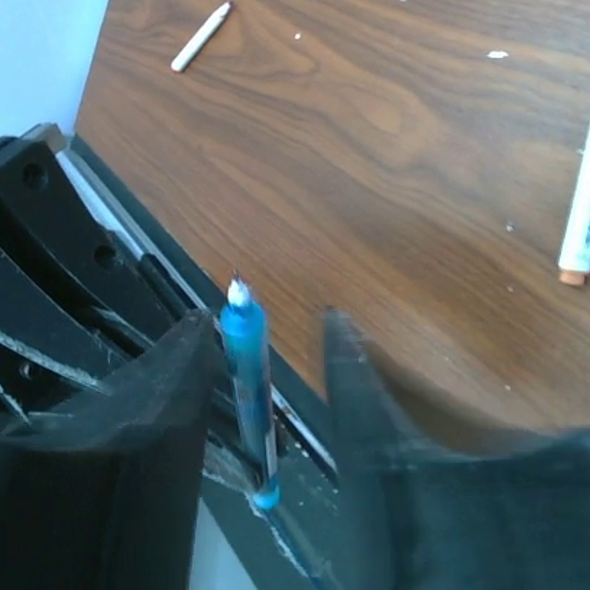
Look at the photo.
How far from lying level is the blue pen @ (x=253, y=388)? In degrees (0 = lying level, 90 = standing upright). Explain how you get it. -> Ends: upper (x=236, y=276); lower (x=270, y=508)
Axis, lower to upper (right, down, forward): (-0.02, -0.63, -0.78)
Up: (-0.70, 0.02, -0.71)
Result: 33°
